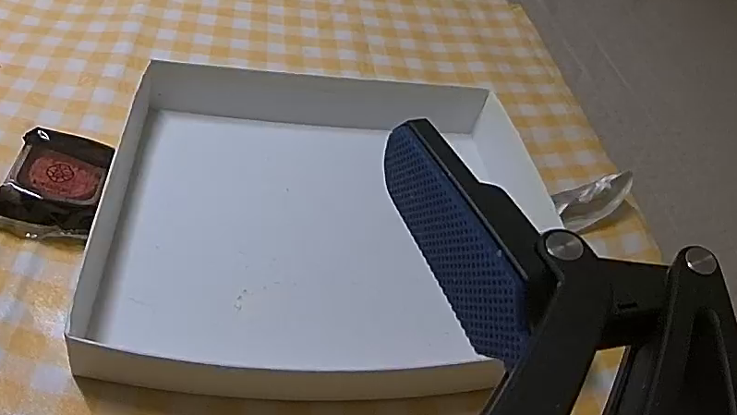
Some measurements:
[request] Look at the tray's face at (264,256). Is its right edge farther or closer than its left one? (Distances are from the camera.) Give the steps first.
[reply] Normal (right, down, forward): (0.28, -0.65, -0.71)
Result: farther
